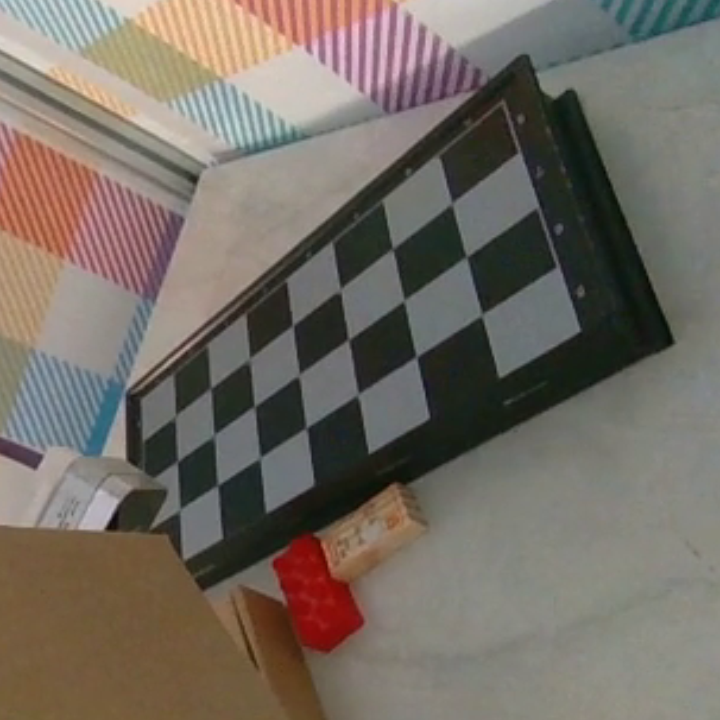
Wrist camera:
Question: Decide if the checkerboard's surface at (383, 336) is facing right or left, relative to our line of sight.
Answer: left

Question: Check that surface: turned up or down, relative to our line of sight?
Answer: up

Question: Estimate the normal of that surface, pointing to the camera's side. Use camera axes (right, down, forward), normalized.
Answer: [-0.68, -0.36, -0.64]

